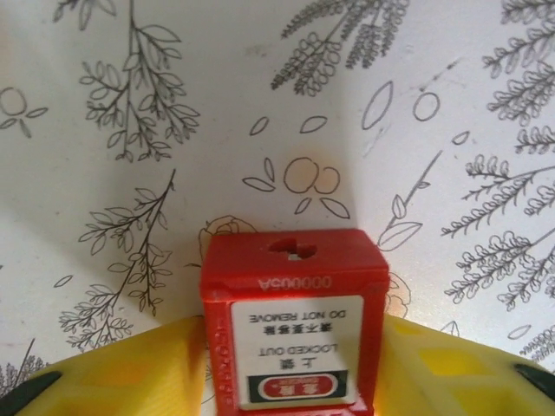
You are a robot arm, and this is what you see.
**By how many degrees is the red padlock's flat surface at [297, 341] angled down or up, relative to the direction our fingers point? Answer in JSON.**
{"direction": "up", "degrees": 4}

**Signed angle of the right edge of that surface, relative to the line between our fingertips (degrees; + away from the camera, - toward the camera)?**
4

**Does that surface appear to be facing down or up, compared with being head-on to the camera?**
down

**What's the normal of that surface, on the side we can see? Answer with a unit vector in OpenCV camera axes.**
x=0.05, y=0.37, z=-0.93

